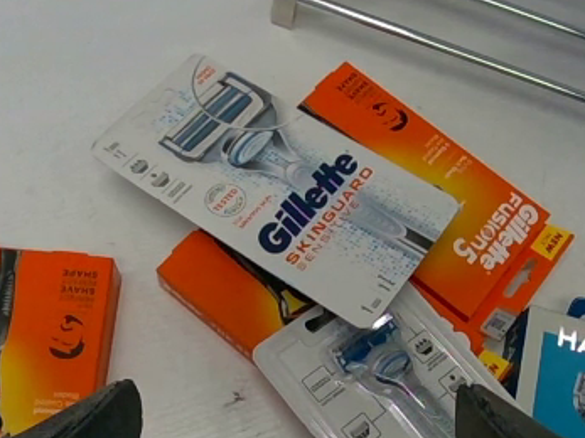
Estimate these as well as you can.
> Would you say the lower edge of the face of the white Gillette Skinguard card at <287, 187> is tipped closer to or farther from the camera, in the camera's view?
Closer to the camera.
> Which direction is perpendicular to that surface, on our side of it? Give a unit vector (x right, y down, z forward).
[0.02, -0.56, -0.83]
